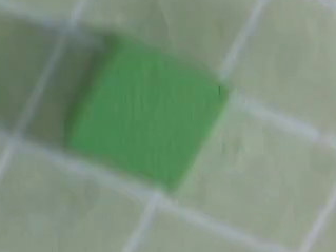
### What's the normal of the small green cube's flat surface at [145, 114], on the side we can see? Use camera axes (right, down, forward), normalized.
(0.13, 0.14, -0.98)

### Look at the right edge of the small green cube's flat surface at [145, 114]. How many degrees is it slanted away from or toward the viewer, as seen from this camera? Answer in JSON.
{"direction": "away", "degrees": 6}

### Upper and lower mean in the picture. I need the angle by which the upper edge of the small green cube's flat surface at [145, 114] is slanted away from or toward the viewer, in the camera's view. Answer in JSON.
{"direction": "toward", "degrees": 8}

